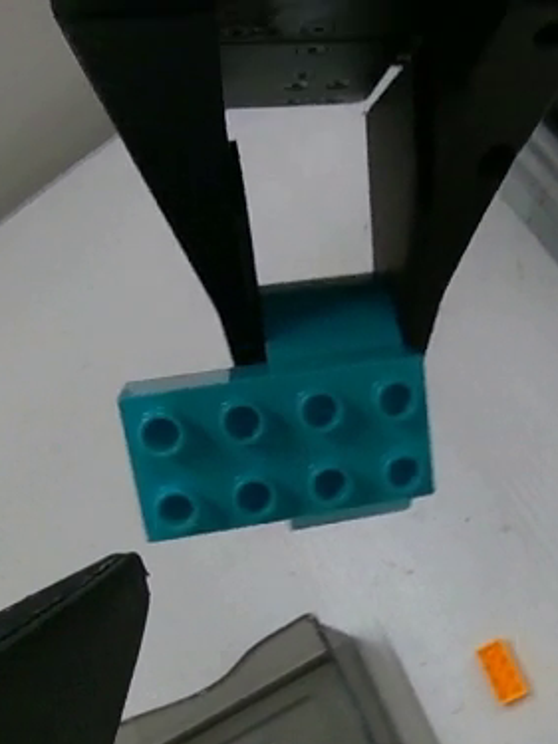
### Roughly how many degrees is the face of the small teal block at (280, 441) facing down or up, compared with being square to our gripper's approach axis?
Up by 35 deg.

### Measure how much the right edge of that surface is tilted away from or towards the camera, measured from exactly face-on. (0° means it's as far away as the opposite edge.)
Away by 4 deg.

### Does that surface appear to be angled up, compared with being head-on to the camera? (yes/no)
No.

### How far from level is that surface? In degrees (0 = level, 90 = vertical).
44 deg.

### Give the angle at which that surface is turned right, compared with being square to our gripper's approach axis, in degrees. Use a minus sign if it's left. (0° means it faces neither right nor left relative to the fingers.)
14

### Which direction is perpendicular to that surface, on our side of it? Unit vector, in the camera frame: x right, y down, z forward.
(0.07, 0.12, -0.99)

